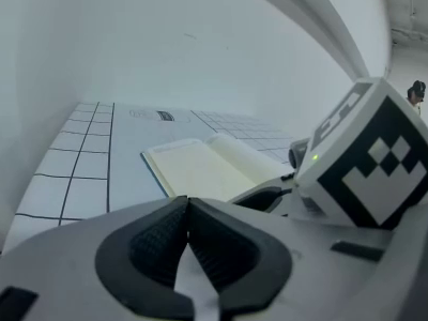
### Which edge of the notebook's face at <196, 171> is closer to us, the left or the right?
the left edge

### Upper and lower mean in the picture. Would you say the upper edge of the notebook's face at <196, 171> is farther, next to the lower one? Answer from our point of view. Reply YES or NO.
YES

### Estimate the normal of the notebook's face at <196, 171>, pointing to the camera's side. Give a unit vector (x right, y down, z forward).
x=0.28, y=-0.82, z=-0.50

